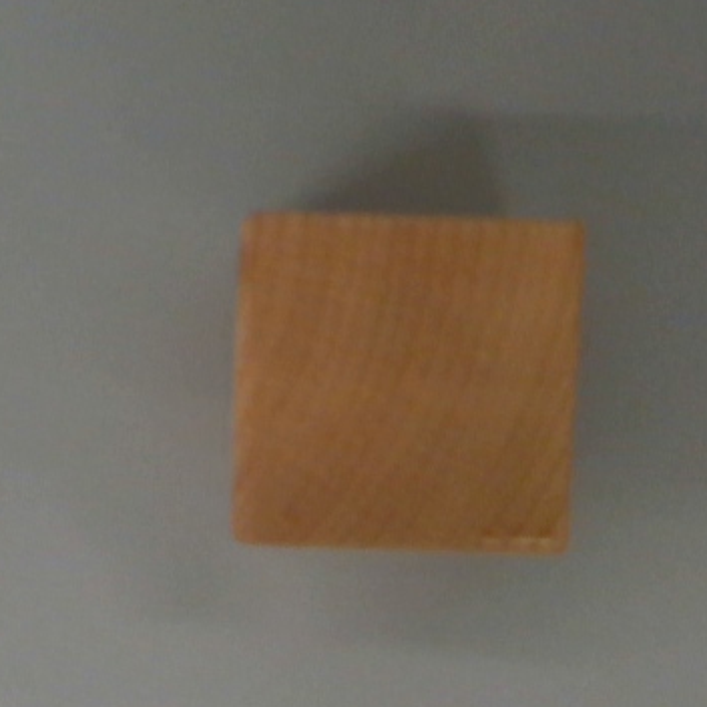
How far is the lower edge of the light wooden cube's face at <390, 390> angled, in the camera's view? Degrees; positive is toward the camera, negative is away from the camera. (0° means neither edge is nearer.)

-2

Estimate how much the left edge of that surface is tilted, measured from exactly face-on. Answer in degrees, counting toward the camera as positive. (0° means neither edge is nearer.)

7

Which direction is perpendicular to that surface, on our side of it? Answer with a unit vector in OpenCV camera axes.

x=0.09, y=0.01, z=-1.00

